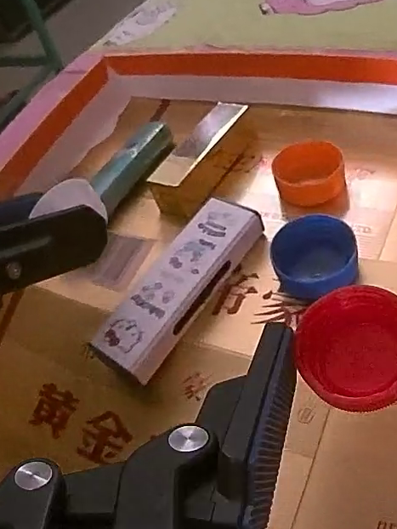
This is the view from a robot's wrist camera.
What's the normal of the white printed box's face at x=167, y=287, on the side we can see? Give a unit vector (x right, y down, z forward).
(-0.31, -0.60, -0.74)

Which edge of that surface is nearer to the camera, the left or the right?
The right edge

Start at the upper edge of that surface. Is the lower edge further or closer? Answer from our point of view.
Closer

